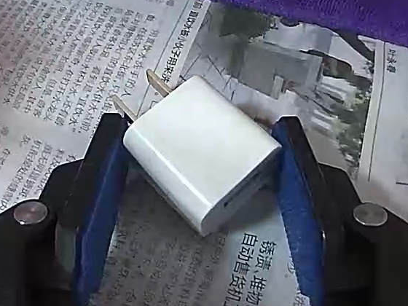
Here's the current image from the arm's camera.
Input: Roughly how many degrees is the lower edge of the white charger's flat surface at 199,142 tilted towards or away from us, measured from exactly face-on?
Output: 23 degrees towards.
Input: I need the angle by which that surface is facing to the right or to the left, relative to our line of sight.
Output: 2 degrees left.
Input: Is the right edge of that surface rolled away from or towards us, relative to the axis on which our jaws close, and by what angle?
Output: 2 degrees towards.
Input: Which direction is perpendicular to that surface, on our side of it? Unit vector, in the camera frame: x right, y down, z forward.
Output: (-0.03, -0.37, -0.93)
